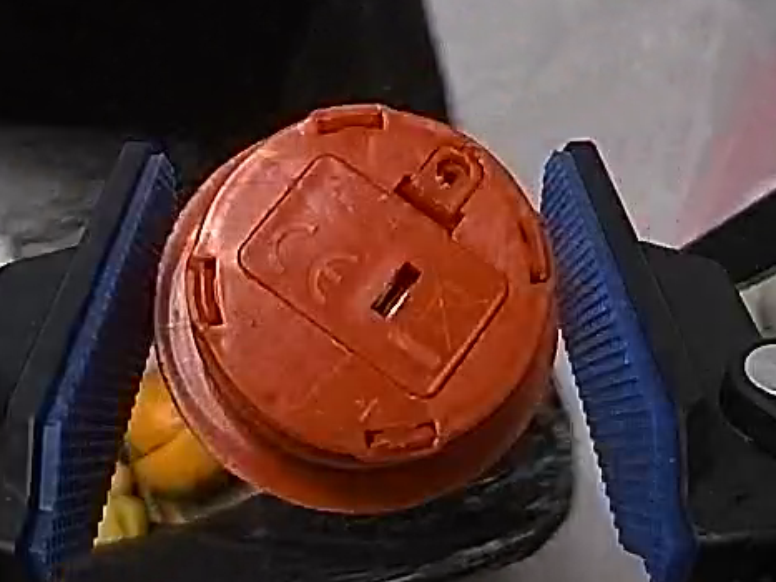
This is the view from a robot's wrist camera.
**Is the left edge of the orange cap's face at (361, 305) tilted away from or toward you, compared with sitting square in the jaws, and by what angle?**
Toward by 6°.

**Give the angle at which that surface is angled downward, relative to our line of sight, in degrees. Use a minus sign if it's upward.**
-11

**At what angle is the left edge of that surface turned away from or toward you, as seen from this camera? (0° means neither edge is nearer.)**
Toward by 7°.

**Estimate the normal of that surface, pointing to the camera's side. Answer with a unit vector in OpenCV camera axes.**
(0.14, -0.20, -0.97)

